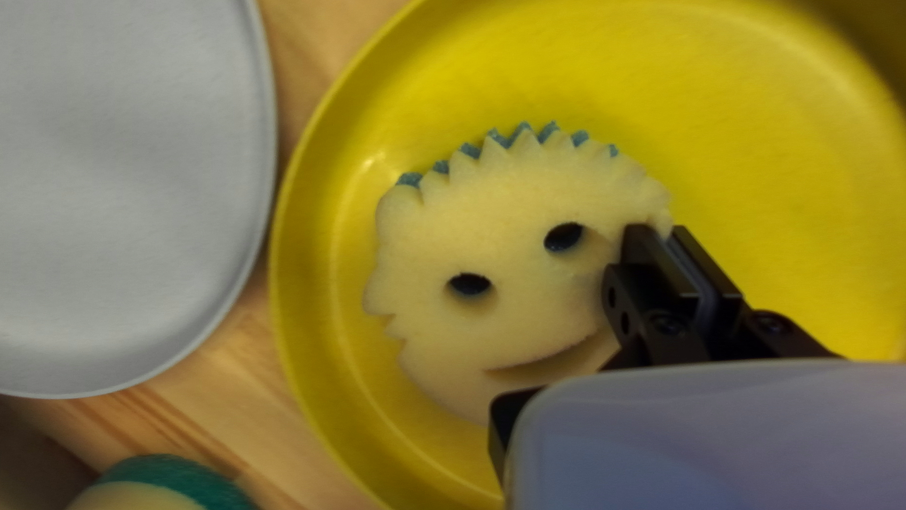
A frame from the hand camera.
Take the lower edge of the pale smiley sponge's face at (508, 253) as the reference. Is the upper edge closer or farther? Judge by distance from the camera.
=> Closer
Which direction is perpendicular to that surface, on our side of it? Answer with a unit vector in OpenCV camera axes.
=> (-0.05, 0.42, -0.91)
